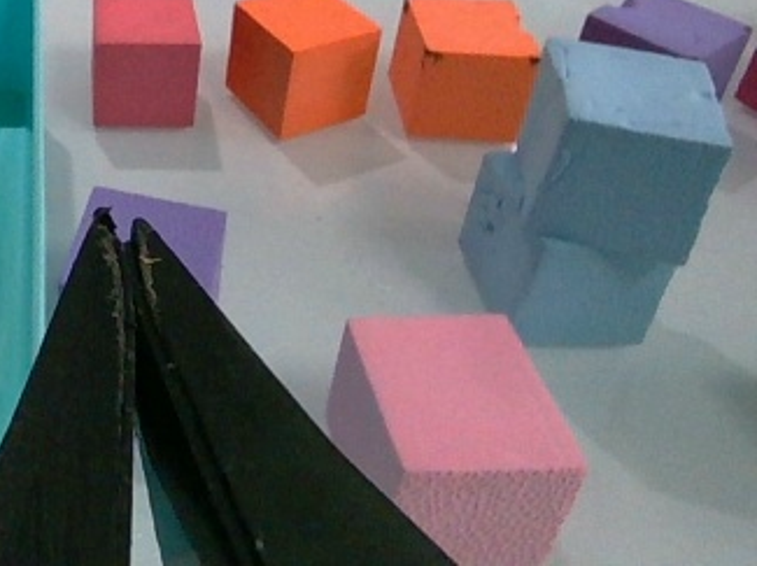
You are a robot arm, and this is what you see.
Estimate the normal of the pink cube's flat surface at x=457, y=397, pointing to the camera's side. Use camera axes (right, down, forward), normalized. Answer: [0.14, -0.70, -0.70]
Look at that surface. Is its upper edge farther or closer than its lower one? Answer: farther
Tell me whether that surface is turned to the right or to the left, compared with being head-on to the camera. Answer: to the right
